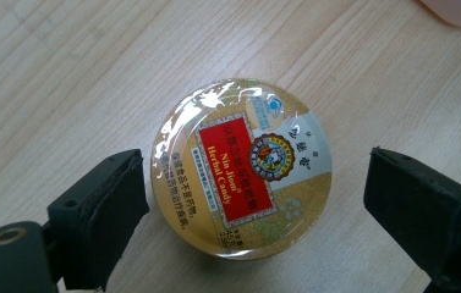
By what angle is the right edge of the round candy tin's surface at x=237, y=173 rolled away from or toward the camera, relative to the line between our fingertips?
5 degrees away from the camera
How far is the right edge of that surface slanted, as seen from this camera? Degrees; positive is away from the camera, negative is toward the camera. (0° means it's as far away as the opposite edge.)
7
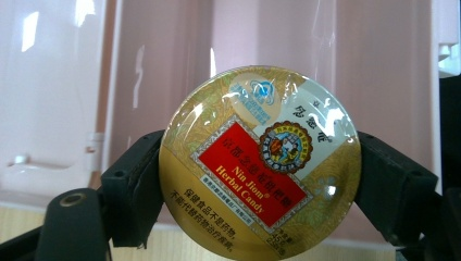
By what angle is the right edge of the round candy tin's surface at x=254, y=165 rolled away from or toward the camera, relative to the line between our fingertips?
1 degree away from the camera
